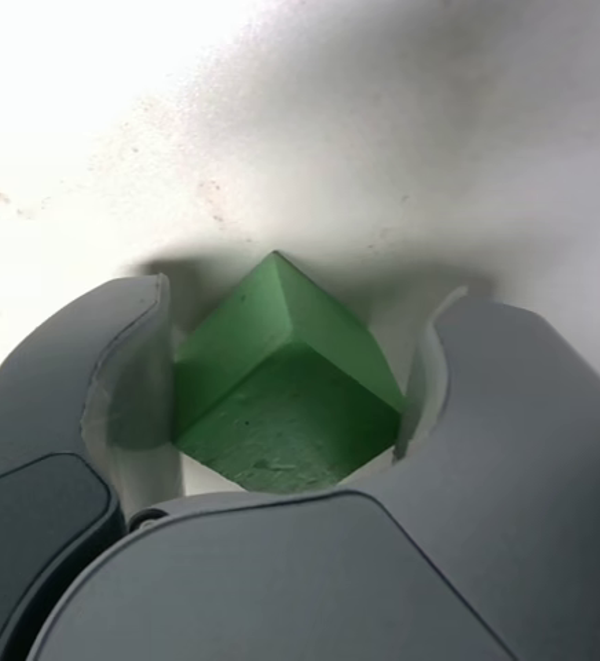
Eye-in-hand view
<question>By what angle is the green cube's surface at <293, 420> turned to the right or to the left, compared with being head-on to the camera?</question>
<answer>6 deg right.</answer>
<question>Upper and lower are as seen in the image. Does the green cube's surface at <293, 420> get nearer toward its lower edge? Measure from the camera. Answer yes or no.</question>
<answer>No.</answer>
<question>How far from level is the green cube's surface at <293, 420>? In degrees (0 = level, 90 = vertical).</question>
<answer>2 deg.</answer>
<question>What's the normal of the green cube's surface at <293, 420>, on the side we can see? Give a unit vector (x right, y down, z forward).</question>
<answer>x=0.10, y=0.51, z=-0.86</answer>
